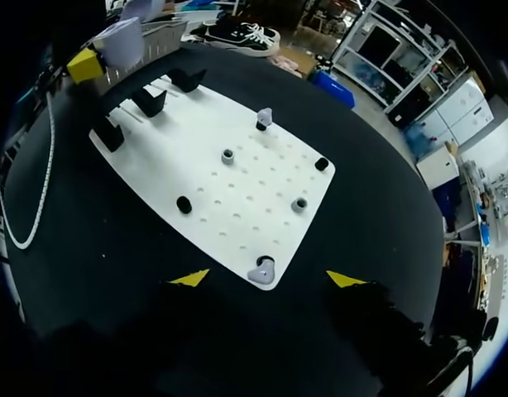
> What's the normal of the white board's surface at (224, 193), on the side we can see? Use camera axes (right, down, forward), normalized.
x=0.19, y=-0.36, z=-0.91
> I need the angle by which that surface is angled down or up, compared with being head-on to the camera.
up by 23°
